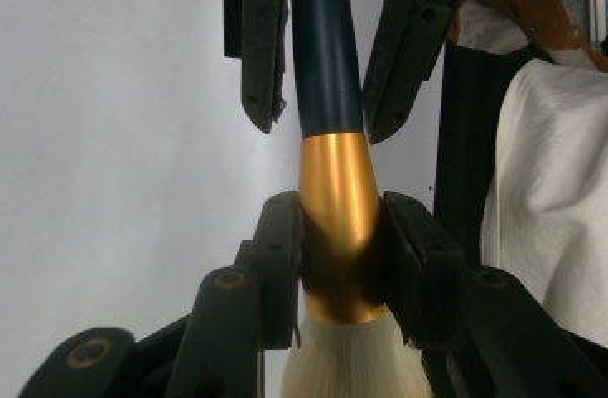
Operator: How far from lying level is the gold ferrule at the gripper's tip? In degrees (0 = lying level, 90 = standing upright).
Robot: 8 degrees
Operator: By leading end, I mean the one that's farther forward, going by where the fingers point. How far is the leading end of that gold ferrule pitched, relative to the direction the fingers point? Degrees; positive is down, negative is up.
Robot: -70
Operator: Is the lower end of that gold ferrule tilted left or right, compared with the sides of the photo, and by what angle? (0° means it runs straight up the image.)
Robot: 3 degrees right
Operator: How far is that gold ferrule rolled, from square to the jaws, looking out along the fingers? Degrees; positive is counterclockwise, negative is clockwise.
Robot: 3
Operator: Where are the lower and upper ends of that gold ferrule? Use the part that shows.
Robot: (345, 322) and (335, 133)
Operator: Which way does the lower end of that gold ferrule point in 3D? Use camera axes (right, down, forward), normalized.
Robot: x=0.05, y=1.00, z=-0.04
